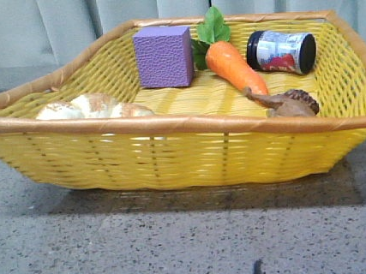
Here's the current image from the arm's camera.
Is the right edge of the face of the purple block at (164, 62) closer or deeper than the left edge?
Closer.
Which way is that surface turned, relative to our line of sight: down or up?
Down.
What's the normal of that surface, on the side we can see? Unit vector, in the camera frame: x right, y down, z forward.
[-0.14, 0.43, -0.89]
